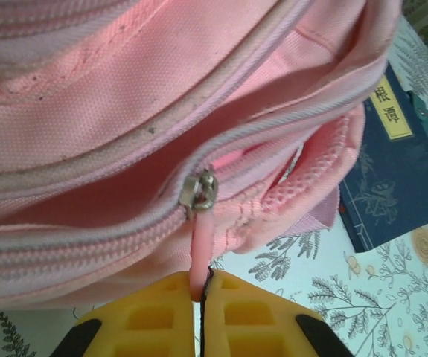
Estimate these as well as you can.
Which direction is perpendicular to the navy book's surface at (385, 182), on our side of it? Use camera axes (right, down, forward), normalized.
x=0.42, y=-0.29, z=-0.86
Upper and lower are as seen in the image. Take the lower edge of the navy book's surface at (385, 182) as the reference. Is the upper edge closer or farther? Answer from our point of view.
farther
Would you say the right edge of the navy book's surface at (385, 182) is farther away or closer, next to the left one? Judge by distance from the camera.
farther away
